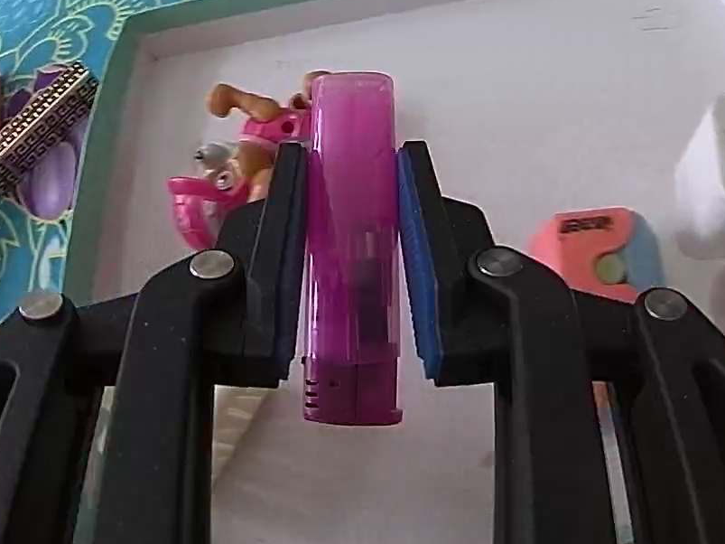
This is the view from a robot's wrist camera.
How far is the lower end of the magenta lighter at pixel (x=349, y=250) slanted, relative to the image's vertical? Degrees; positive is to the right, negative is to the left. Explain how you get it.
Ends: lower (x=354, y=425); upper (x=345, y=72)
Result: 1
